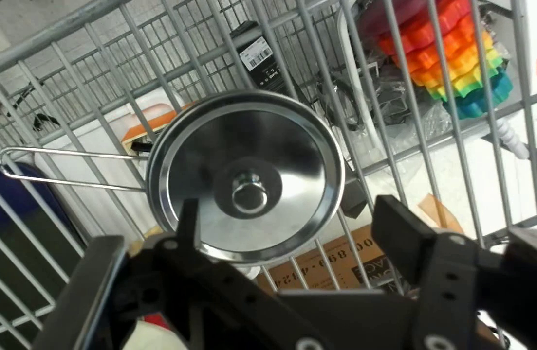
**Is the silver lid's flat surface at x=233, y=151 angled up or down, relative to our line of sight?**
Down.

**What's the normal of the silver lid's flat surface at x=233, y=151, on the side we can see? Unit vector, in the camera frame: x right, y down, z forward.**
x=0.10, y=0.29, z=-0.95

